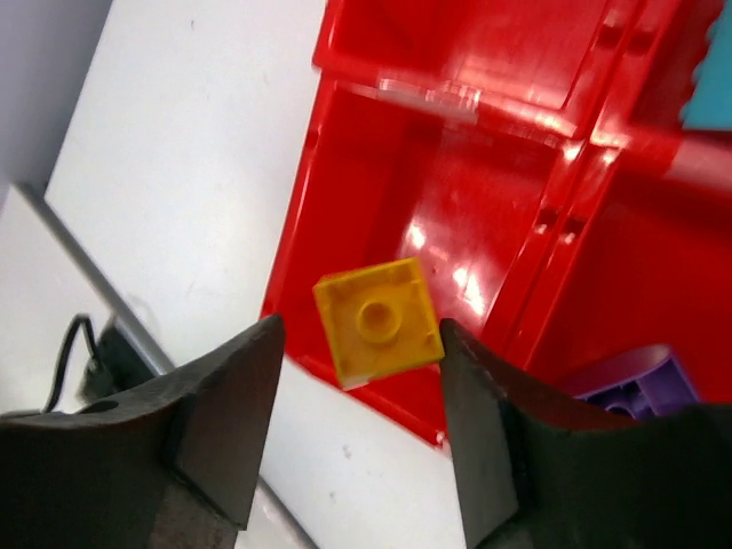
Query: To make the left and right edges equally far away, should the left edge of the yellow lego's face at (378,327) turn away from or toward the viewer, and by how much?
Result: Turn it 5° toward the viewer.
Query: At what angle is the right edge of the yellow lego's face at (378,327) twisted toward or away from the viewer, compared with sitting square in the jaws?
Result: 5° toward.
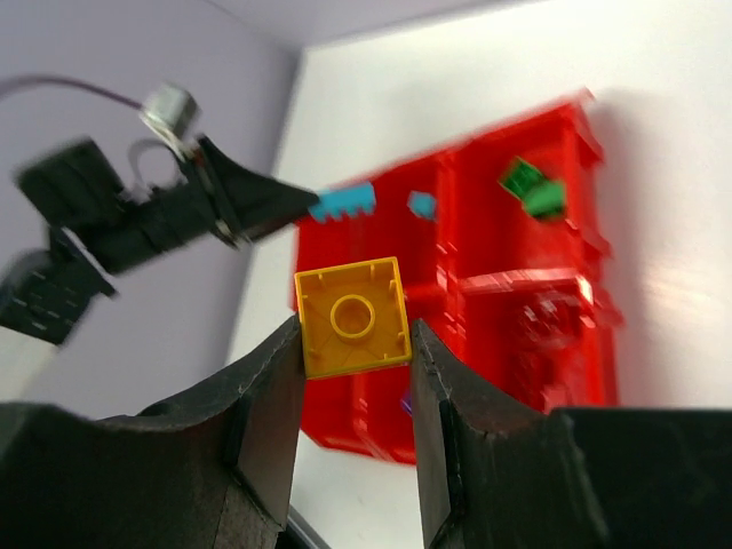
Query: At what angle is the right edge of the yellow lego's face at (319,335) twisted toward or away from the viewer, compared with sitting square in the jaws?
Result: 4° away.
